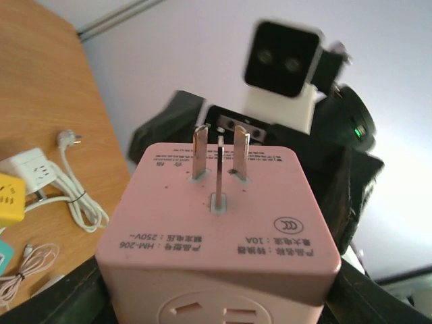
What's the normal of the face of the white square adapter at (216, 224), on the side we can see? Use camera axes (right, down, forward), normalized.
(0.03, -0.82, -0.57)
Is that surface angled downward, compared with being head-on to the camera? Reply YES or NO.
NO
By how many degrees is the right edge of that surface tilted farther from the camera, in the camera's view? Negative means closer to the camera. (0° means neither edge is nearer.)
2
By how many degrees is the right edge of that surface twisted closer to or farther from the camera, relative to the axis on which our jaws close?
1 degree farther from the camera
